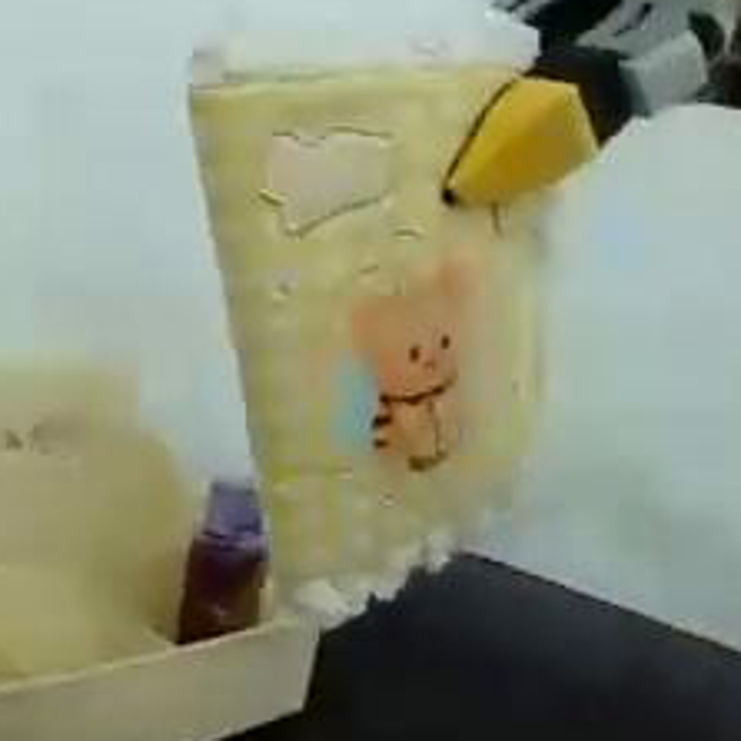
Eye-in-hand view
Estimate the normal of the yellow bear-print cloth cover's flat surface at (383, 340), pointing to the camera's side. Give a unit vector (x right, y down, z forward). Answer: [0.58, 0.28, -0.76]
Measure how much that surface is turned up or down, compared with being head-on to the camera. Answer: 18° down
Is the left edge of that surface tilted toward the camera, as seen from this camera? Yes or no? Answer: Yes
